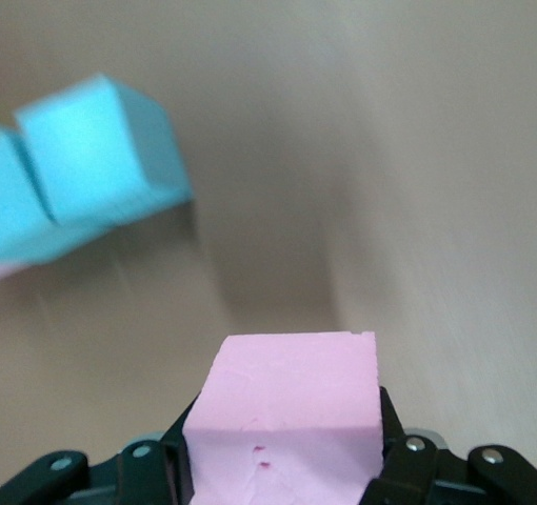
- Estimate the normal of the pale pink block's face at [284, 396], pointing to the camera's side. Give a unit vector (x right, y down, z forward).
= x=-0.16, y=-0.94, z=-0.30
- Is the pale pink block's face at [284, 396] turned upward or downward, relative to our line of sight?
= Up.
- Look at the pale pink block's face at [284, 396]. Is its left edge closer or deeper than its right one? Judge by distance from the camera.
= Deeper.
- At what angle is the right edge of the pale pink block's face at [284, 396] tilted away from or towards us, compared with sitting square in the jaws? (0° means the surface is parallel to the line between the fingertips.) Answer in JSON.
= {"direction": "towards", "degrees": 6}
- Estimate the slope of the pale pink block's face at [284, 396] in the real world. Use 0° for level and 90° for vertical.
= 74°.
